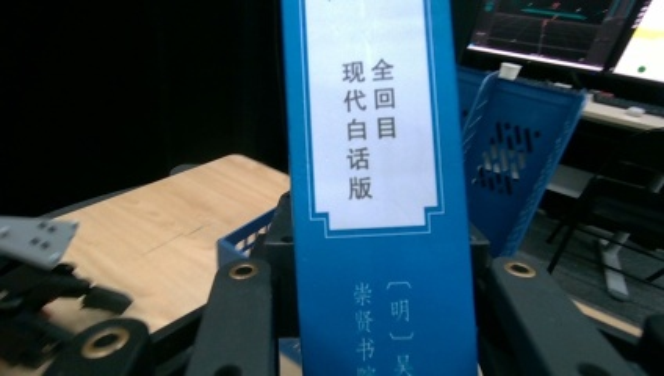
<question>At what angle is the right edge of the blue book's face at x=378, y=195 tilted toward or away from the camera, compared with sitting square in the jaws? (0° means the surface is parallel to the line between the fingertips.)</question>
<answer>4° toward</answer>
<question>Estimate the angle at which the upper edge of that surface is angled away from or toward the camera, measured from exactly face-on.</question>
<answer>0°</answer>
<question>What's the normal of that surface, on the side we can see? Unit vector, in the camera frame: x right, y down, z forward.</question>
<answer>(-0.06, -0.02, -1.00)</answer>
